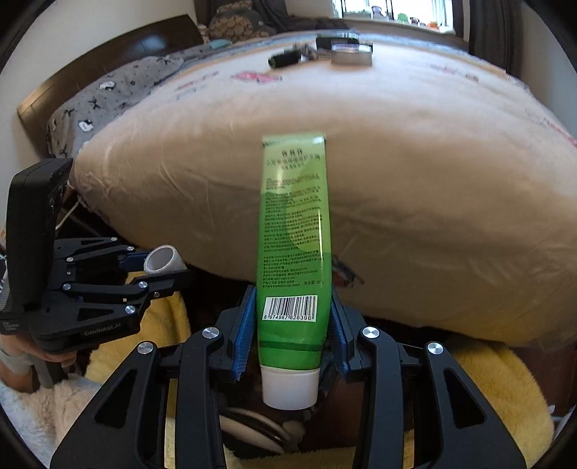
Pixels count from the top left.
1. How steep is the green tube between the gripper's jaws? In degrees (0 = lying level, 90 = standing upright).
13°
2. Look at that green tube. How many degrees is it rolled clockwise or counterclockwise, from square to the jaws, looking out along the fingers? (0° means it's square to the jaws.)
2° clockwise
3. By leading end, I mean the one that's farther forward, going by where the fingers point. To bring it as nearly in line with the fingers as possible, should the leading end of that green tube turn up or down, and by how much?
Turn it 54° down
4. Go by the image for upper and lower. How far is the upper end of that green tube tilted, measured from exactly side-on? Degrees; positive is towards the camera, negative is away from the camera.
-19
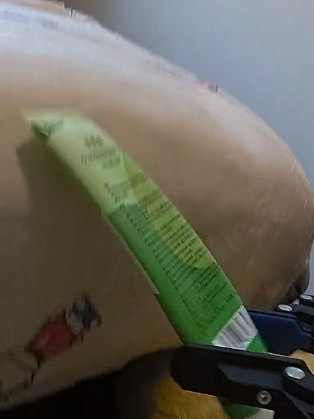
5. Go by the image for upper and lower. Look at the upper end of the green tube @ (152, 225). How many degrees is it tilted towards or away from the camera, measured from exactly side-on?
4° away from the camera
